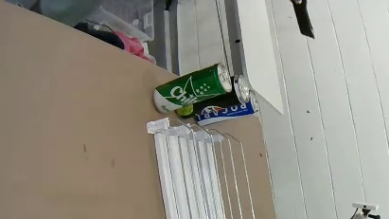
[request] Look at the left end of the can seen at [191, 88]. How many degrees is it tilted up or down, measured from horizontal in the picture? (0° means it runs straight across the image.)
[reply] down by 20°
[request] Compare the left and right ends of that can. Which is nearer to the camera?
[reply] the right end
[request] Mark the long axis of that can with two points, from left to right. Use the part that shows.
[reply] [154, 103] and [229, 75]
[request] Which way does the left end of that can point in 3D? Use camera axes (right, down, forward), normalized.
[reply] (-0.84, 0.27, 0.46)
